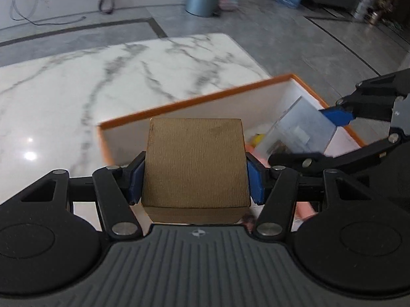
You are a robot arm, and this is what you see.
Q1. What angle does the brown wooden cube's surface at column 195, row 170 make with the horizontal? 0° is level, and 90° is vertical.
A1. 13 degrees

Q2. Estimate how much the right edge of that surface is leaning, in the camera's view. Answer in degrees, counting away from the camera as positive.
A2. 0

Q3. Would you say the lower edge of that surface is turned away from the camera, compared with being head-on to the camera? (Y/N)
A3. N

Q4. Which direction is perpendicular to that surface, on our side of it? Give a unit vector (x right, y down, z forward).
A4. [0.03, -0.44, -0.90]

